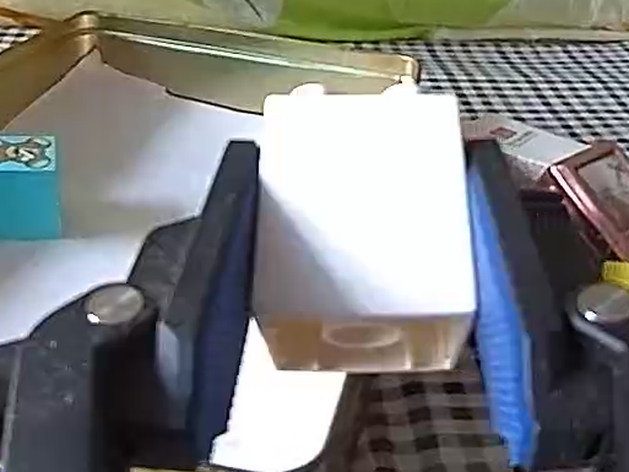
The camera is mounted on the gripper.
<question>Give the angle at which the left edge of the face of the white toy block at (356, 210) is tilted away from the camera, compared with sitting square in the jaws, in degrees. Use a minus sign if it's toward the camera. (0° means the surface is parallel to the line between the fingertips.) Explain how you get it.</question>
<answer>Normal (right, down, forward): [-0.04, -0.32, -0.95]
Line between the fingertips: [1.00, 0.01, -0.04]
Result: 0</answer>
